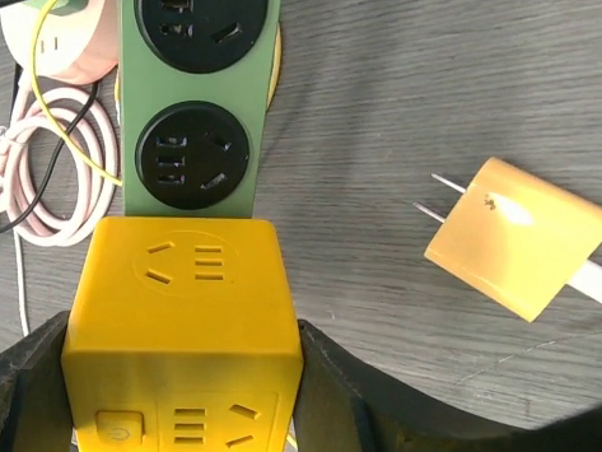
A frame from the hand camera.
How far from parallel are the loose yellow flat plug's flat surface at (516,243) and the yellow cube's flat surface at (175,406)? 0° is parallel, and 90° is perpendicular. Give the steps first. Normal (right, down, forward): [-0.46, 0.04, -0.89]
Other normal: [0.19, 0.45, -0.88]
Result: 45 degrees
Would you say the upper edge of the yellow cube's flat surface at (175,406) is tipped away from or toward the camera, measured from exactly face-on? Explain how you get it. Normal (right, down, forward): [0.19, 0.45, -0.88]
Result: toward the camera
